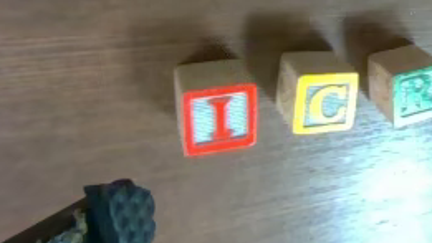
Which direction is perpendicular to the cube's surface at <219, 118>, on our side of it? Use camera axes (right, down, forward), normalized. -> [0.16, 0.46, -0.88]
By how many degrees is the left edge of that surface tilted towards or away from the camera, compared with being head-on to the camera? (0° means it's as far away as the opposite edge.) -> 11 degrees towards.
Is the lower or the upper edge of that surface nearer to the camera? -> Upper.
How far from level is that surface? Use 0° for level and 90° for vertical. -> 1 degree.
